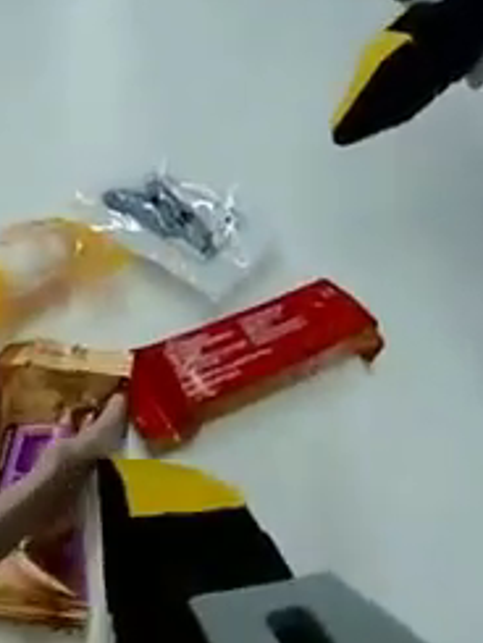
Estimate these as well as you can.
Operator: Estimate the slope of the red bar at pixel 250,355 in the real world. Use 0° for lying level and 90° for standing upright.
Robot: 3°
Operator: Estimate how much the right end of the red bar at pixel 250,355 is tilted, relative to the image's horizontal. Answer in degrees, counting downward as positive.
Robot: -25
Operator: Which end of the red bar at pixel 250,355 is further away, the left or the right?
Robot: right
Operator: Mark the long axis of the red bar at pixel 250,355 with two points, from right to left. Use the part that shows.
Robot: 366,295 and 128,406
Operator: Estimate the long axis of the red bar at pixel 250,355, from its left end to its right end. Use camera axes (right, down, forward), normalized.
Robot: [0.83, -0.34, 0.44]
